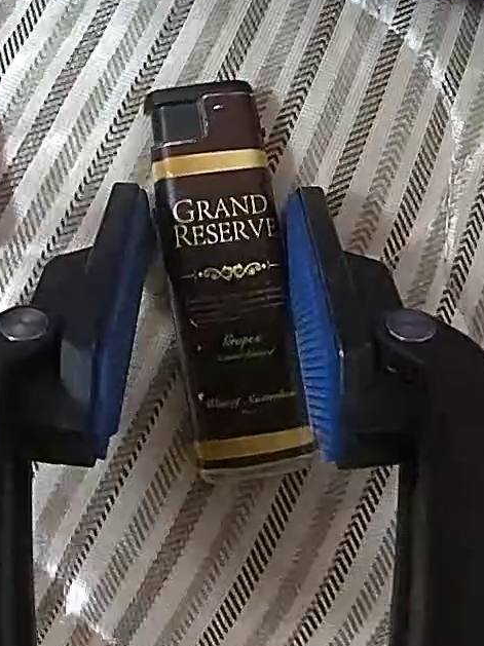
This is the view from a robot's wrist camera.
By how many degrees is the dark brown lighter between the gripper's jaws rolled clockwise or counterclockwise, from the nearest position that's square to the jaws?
11° CCW
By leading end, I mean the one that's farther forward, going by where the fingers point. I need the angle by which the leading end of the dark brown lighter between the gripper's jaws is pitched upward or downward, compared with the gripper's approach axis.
50° up
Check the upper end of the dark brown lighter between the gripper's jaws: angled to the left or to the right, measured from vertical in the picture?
left
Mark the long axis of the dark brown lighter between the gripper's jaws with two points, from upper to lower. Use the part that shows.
(197, 84) and (258, 472)
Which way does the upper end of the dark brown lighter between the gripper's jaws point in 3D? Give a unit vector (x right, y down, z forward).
[-0.15, -0.99, 0.00]
